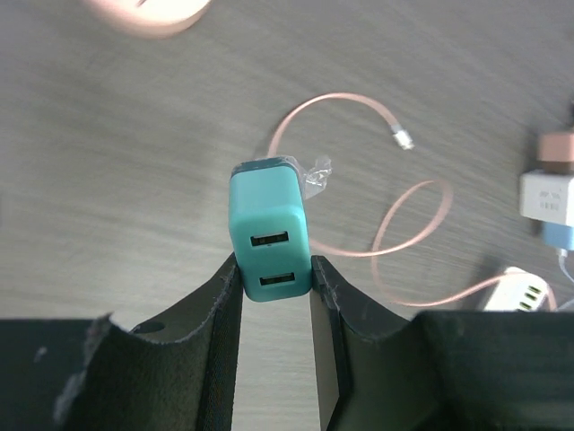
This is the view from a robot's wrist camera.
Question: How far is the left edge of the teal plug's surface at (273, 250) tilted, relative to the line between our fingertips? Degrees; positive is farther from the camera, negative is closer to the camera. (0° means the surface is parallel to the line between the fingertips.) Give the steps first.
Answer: Normal (right, down, forward): (0.11, 0.51, -0.85)
Line between the fingertips: (1.00, 0.00, 0.01)
Result: -6

